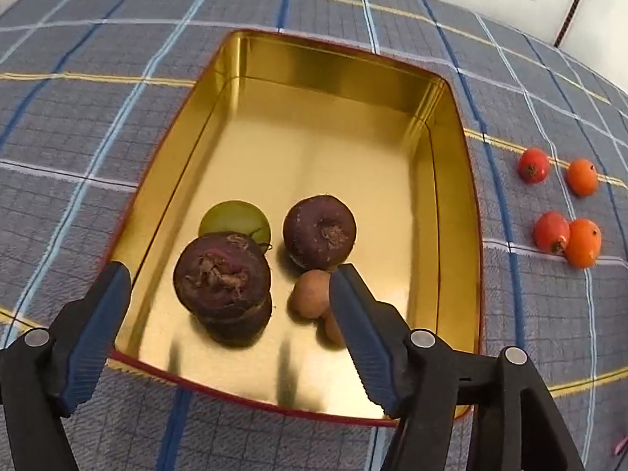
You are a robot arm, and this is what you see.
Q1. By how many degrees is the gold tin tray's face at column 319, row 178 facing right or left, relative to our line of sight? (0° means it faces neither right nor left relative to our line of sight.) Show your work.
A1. Normal (right, down, forward): (0.21, -0.44, -0.88)
Result: 15° right

